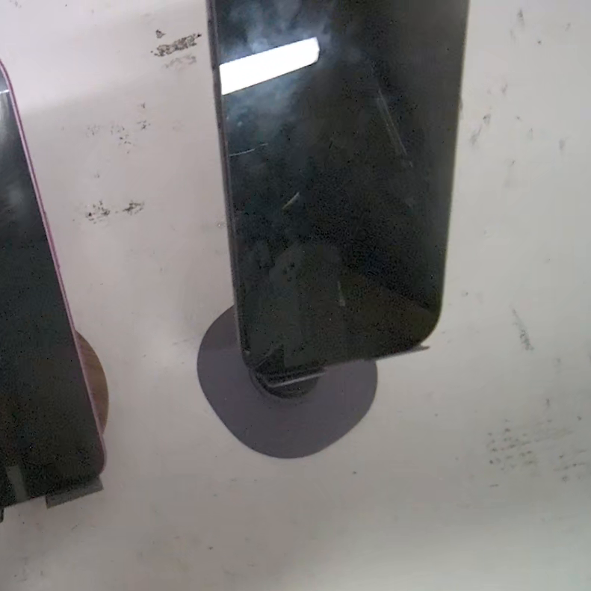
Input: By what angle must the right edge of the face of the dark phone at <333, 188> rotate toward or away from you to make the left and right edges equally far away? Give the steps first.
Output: Normal (right, down, forward): (0.33, 0.25, -0.91)
Result: turn it toward me by 22 deg
